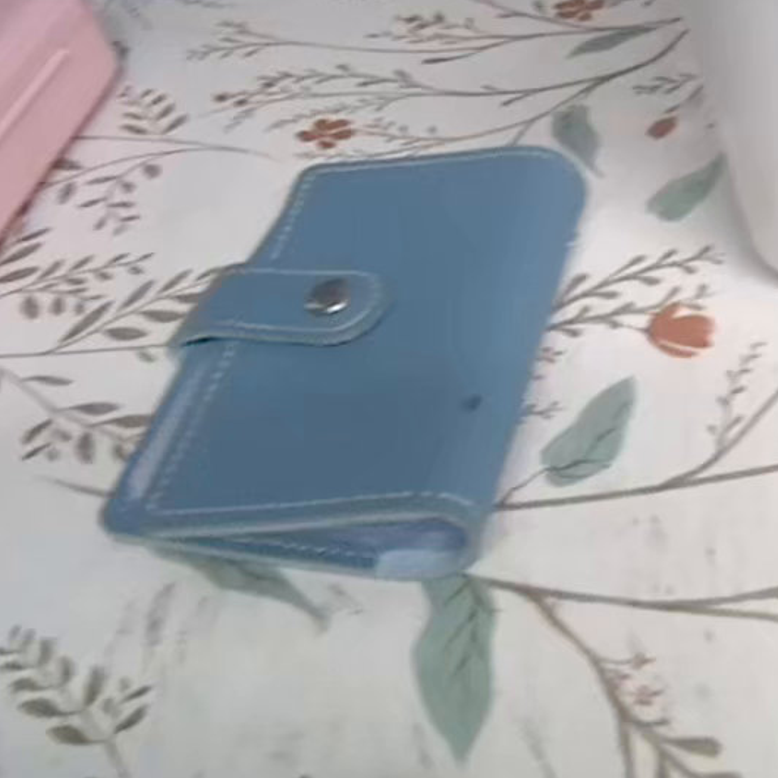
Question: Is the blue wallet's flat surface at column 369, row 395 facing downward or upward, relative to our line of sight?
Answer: Upward

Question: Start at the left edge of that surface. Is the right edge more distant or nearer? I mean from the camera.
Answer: Nearer

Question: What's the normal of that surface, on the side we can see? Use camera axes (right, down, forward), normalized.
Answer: x=-0.32, y=-0.69, z=-0.65

